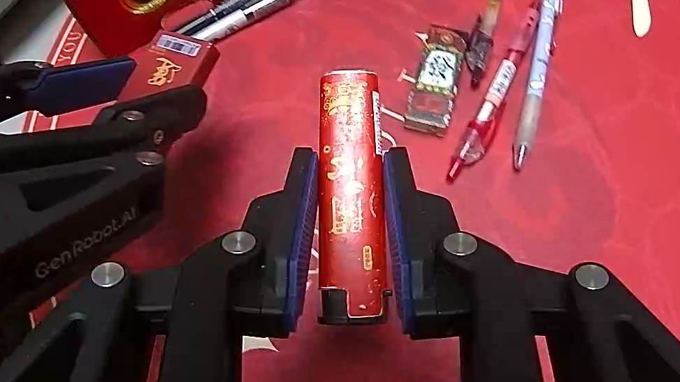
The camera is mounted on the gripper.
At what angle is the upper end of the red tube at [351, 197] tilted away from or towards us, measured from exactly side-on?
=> Away by 17 deg.
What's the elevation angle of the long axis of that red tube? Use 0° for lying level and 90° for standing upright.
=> 3 deg.
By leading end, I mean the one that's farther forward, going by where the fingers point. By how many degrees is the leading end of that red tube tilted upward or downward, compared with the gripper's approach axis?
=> Up by 40 deg.
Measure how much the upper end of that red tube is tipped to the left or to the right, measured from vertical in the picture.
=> Left by 1 deg.
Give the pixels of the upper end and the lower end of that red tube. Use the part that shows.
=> [349, 68] and [352, 324]
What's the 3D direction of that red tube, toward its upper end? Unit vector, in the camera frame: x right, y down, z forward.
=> [0.00, -0.96, 0.28]
